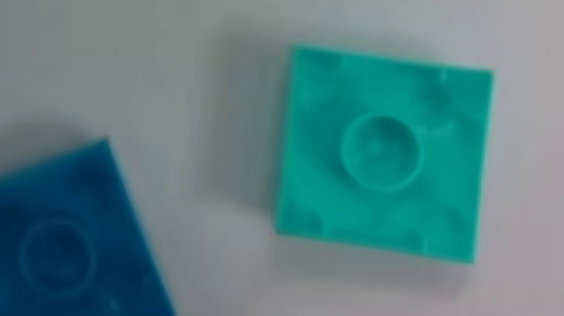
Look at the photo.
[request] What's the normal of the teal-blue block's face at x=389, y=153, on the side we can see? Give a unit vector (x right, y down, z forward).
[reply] [0.10, 0.15, -0.98]
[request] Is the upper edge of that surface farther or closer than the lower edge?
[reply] Closer.
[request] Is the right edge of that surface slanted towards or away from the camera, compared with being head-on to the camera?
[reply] Away.
